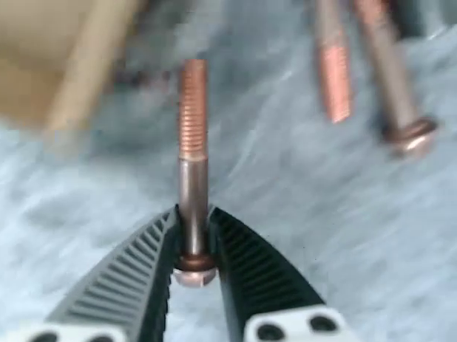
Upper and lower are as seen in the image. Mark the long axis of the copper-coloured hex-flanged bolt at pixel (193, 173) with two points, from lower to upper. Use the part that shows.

(194, 286) and (193, 59)

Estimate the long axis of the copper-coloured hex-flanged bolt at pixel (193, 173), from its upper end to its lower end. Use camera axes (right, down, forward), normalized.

(0.00, 1.00, 0.04)

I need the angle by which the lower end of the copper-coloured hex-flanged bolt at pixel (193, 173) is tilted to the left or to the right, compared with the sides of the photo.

0°.

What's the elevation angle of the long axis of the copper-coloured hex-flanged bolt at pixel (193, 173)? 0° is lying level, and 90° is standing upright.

22°.

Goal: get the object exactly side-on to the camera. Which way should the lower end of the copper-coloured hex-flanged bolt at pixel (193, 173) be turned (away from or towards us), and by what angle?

Turn it towards us by 3°.

